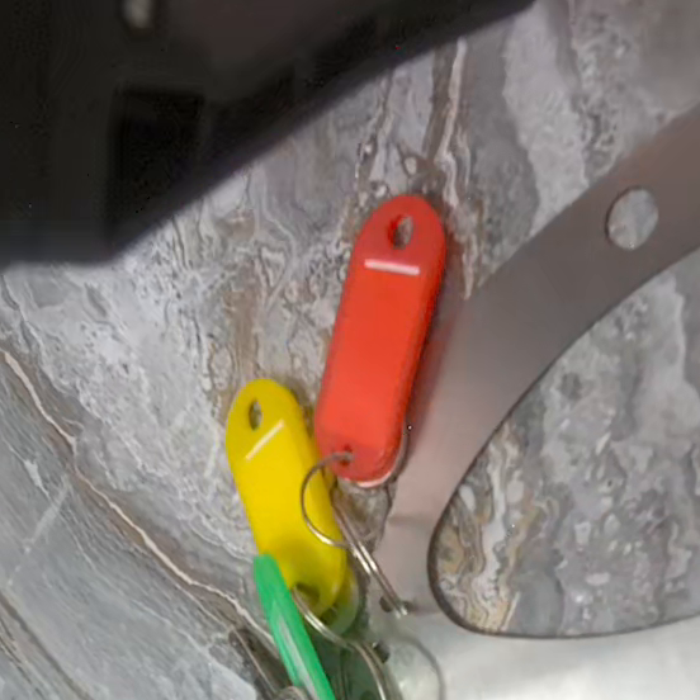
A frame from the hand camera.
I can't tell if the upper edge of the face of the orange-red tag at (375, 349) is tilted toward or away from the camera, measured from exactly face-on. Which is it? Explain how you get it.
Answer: Normal (right, down, forward): x=-0.54, y=-0.22, z=-0.81
Result: Away from the camera.
